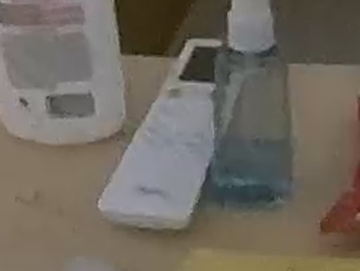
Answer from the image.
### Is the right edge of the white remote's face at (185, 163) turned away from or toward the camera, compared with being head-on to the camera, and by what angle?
9° toward the camera.

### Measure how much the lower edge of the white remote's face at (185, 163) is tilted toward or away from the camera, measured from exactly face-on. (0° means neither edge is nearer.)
54° toward the camera.

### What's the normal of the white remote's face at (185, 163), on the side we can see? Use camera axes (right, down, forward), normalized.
[-0.09, -0.82, -0.56]

